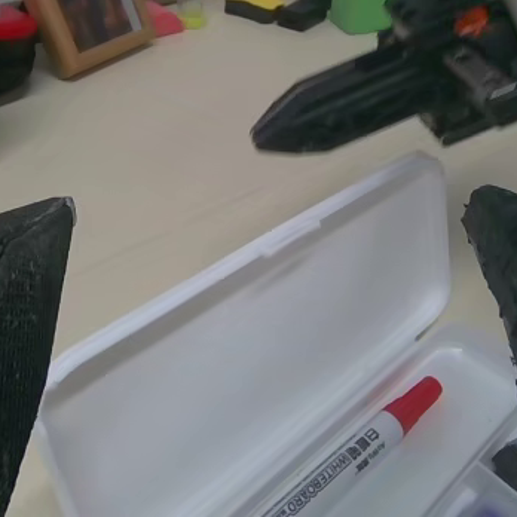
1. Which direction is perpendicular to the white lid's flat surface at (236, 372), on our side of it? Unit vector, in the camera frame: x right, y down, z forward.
x=0.66, y=0.32, z=-0.67
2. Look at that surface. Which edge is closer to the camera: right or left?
Left
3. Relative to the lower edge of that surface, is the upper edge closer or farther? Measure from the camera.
Closer
